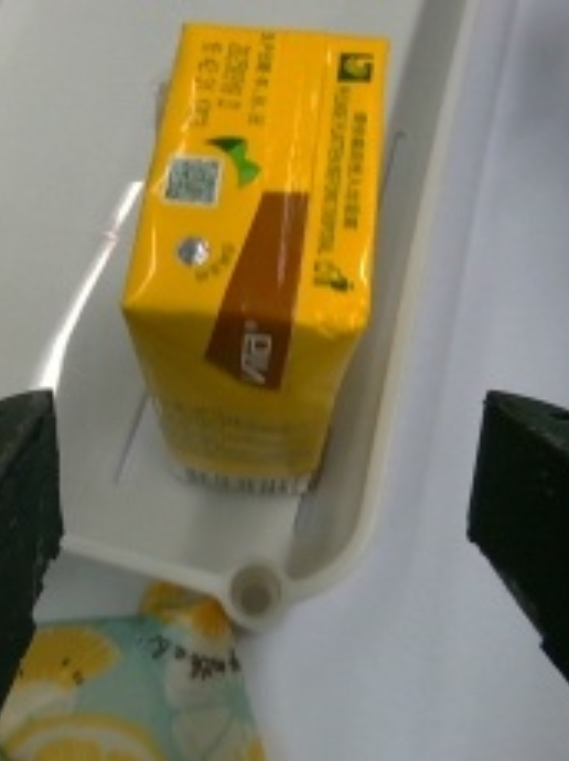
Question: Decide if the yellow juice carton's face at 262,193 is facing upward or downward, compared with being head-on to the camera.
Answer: upward

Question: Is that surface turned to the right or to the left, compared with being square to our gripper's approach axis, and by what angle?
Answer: to the left by 3 degrees

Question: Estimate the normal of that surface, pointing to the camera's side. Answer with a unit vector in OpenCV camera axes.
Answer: x=0.06, y=-0.38, z=-0.92

